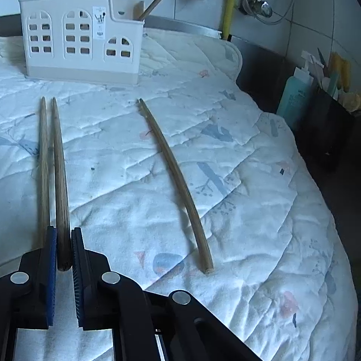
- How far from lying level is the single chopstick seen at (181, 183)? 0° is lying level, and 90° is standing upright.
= 1°
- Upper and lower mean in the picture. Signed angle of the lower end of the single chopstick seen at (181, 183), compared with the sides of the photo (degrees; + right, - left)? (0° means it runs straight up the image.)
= 22
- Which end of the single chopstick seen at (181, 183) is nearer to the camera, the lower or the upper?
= The lower end
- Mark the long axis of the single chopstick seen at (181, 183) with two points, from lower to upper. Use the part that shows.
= (210, 272) and (139, 99)
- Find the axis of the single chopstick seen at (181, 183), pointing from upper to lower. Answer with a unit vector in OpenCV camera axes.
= [0.31, 0.69, -0.66]
